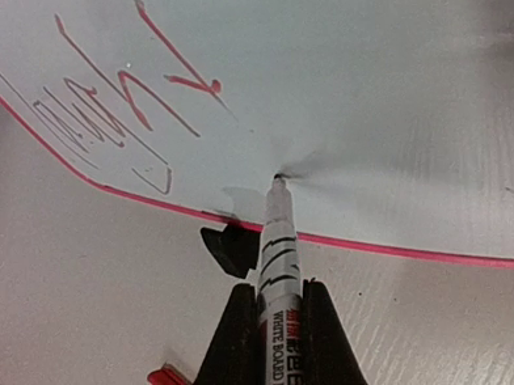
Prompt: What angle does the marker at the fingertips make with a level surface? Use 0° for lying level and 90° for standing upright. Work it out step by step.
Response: Ends: lower column 281, row 384; upper column 278, row 174
Axis, upper to lower (right, down, forward): [-0.04, 0.44, -0.89]
Up: [-0.58, -0.10, -0.81]
Result: 45 degrees

